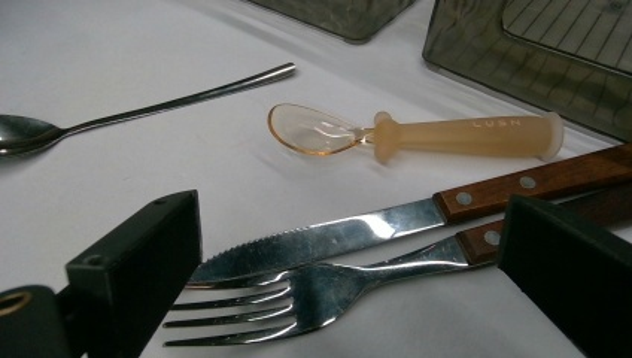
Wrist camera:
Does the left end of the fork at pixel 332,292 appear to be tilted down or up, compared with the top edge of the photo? down
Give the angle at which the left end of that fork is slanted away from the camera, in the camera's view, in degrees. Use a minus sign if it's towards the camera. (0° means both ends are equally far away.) -3
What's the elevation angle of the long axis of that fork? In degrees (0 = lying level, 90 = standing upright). 2 degrees
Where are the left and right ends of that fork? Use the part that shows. 167,354 and 487,234
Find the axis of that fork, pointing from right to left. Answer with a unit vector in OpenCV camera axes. (-0.94, 0.32, -0.11)
